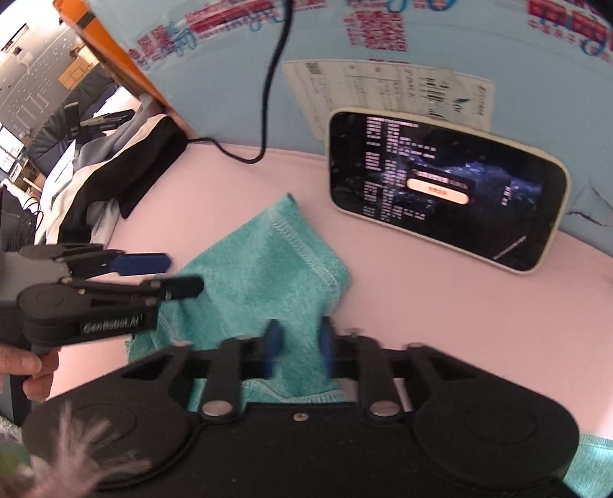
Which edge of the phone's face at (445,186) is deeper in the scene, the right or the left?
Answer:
the left edge
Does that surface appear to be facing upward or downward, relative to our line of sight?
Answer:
downward
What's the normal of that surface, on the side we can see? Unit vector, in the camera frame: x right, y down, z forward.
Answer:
x=-0.58, y=0.49, z=-0.65
